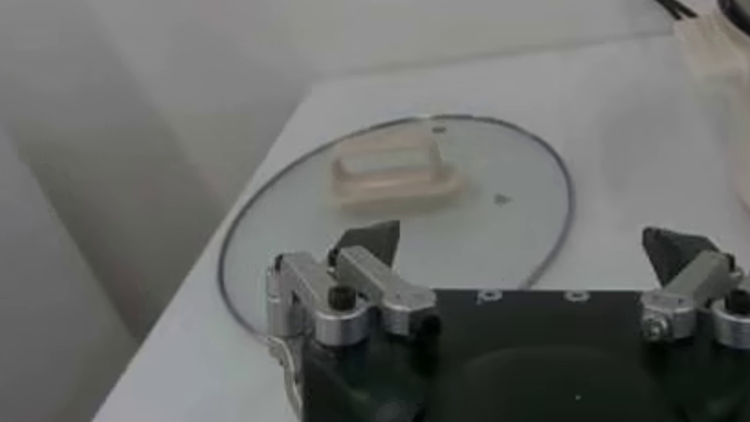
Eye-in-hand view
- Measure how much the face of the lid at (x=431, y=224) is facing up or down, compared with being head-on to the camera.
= up by 49 degrees
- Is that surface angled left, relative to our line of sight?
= yes
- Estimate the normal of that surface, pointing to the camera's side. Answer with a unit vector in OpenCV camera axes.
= [-0.27, -0.76, -0.59]
